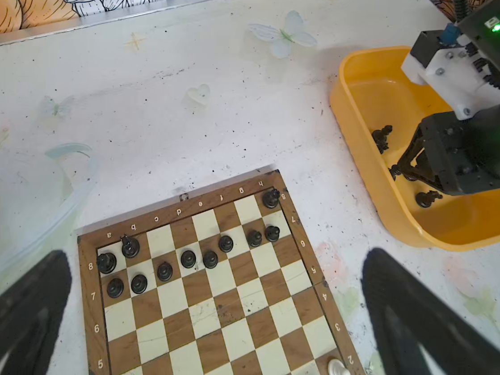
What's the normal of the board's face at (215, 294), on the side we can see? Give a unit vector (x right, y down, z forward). (0.18, -0.30, -0.94)
